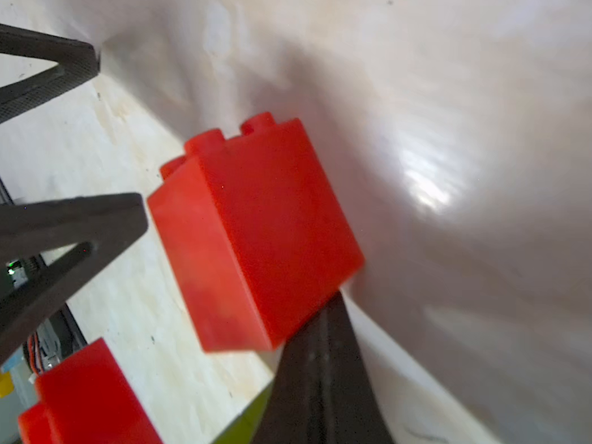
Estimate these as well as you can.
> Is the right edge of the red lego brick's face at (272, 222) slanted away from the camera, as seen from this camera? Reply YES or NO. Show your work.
Normal (right, down, forward): (0.51, -0.19, -0.84)
Result: YES
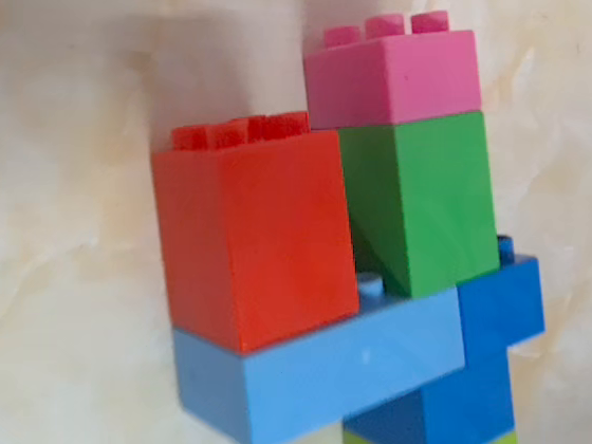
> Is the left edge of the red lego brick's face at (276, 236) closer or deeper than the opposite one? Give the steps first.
Normal (right, down, forward): (0.57, 0.06, -0.82)
Result: Closer.
